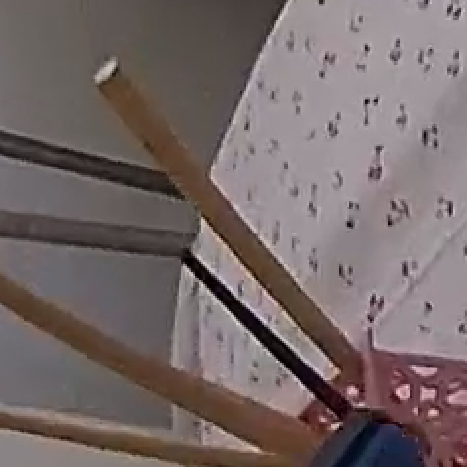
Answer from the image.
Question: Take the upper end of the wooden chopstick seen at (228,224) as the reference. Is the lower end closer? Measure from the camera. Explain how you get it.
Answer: Ends: lower (364,376); upper (102,66)
Axis, upper to lower (right, down, forward): [0.59, 0.65, 0.47]
Result: no

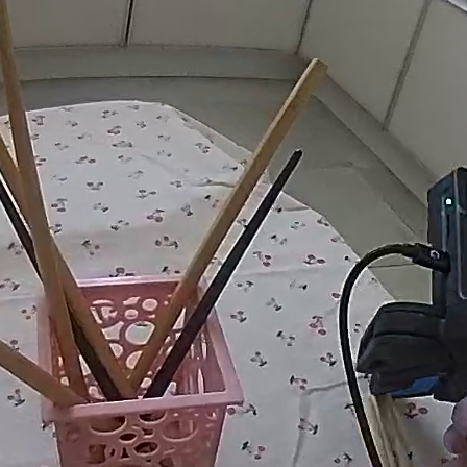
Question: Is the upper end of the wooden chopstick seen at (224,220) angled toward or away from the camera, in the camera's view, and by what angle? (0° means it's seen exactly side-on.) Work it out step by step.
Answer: Ends: upper (321,60); lower (132,384)
Axis, lower to upper (right, down, forward): [0.50, -0.87, -0.03]
Result: 1 degree toward

